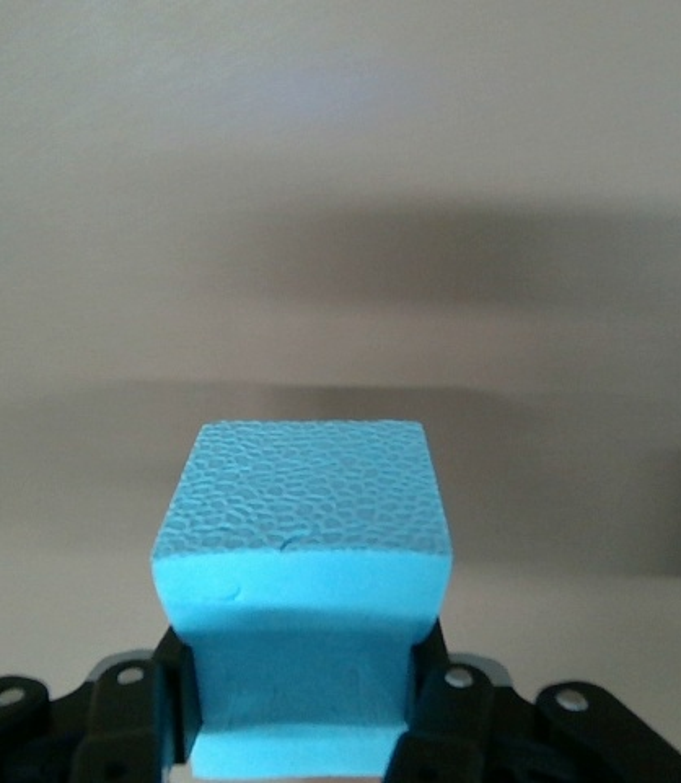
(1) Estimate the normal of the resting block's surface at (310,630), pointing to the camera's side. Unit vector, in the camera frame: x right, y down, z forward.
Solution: (0.02, 0.36, -0.93)
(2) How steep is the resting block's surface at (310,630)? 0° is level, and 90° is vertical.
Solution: 3 deg.
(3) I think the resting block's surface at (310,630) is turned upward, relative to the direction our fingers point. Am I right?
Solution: No.
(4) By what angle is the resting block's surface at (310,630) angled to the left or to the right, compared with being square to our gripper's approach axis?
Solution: 2 deg right.
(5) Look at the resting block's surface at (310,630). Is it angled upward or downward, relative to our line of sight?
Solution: Down.
